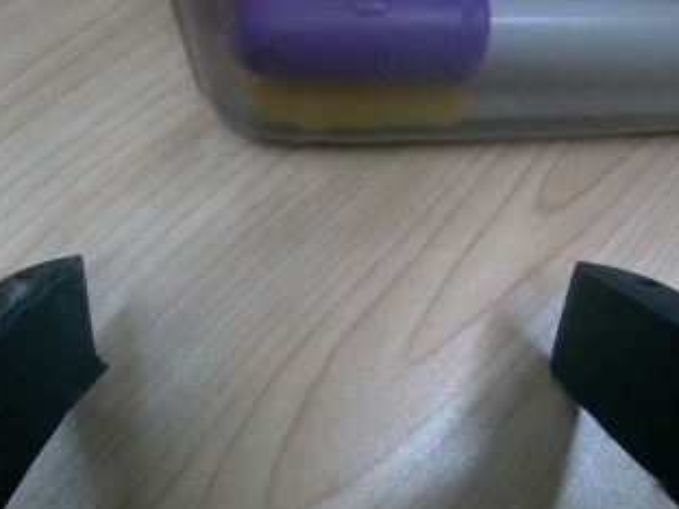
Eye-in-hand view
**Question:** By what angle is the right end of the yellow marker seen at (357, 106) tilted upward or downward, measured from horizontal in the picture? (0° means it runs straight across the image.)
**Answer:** 0°

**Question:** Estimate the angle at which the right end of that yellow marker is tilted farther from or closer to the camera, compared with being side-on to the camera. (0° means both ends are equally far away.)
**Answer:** farther from the camera by 8°

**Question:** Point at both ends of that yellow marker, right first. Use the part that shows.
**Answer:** (468, 105) and (253, 107)

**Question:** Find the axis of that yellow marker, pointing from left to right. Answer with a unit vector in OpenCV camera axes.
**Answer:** (0.99, 0.00, 0.11)

